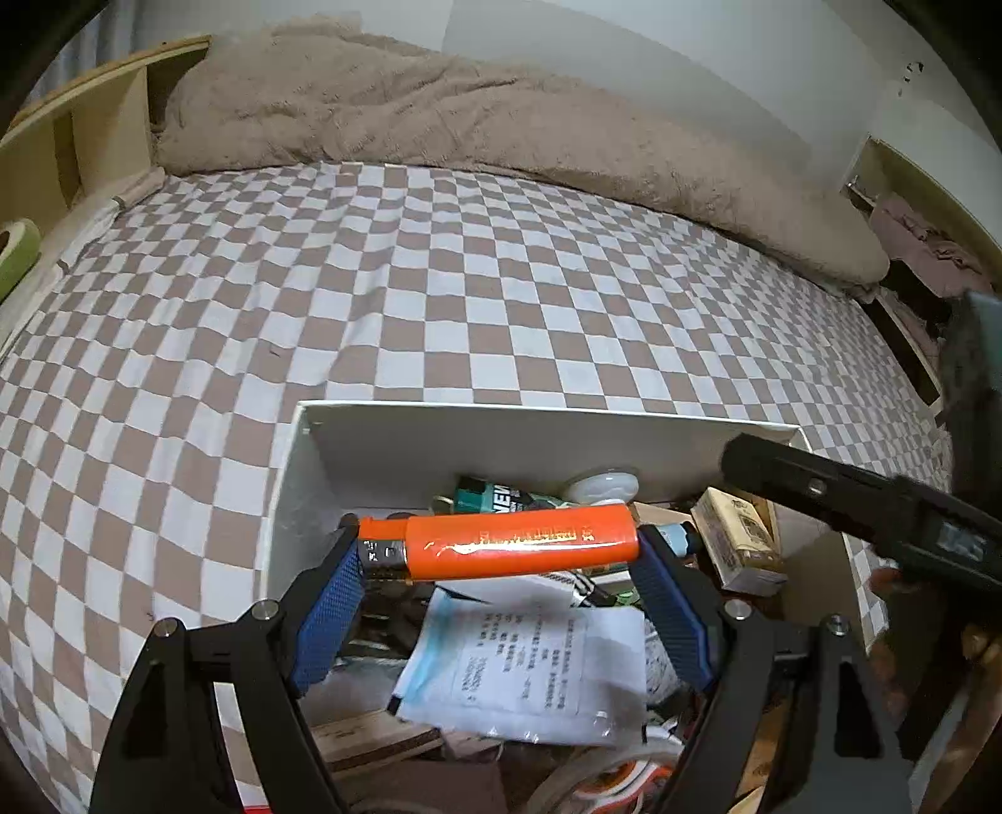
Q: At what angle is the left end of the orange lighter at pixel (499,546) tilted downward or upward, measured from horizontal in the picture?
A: 4 degrees down
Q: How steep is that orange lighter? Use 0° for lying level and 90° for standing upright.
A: 9 degrees
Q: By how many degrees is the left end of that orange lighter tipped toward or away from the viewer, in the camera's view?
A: 6 degrees toward
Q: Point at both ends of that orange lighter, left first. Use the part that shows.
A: (359,549) and (638,531)
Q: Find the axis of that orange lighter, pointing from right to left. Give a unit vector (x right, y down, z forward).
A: x=-0.99, y=0.03, z=-0.11
